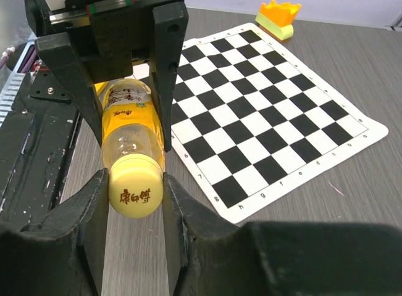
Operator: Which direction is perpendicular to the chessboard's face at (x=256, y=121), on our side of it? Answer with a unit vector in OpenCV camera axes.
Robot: x=0.24, y=-0.54, z=-0.81
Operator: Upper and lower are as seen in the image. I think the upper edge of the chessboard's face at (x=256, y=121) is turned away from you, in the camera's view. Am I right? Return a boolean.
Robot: true
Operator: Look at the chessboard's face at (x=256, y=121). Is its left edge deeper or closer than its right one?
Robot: closer
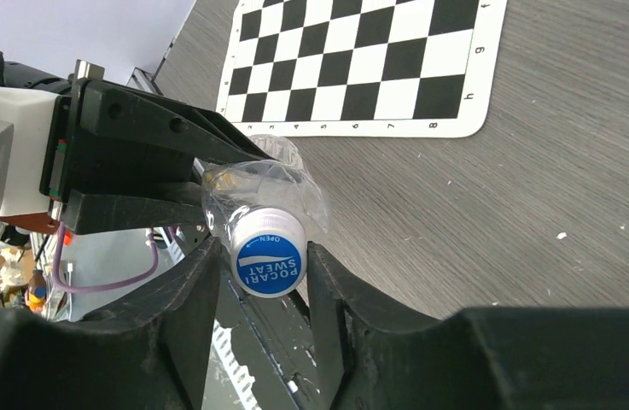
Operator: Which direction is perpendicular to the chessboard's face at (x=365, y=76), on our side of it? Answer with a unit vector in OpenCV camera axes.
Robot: x=-0.58, y=-0.14, z=-0.81
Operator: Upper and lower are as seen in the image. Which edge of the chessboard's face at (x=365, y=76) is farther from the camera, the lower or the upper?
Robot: the upper edge
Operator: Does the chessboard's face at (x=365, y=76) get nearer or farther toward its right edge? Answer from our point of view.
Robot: nearer
